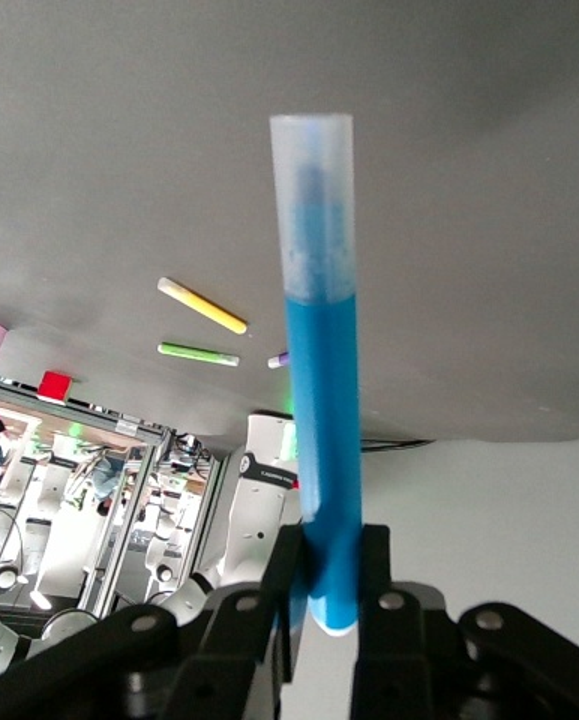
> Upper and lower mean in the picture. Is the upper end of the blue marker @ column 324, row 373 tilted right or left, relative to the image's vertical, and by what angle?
4° left.
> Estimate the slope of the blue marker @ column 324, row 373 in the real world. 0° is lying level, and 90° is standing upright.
45°.
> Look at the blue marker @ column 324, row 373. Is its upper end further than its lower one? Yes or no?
No.
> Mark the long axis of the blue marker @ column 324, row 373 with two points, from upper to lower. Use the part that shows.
column 308, row 115 and column 341, row 633
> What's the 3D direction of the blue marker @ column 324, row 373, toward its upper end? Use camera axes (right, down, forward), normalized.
(-0.08, -0.91, -0.42)
